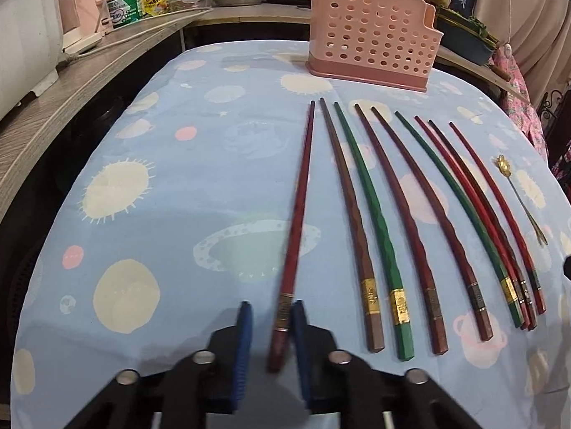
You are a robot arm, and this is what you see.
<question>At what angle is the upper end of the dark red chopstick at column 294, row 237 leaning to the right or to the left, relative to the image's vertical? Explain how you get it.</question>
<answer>Ends: upper column 312, row 101; lower column 272, row 372
Result: Right by 8 degrees.</answer>
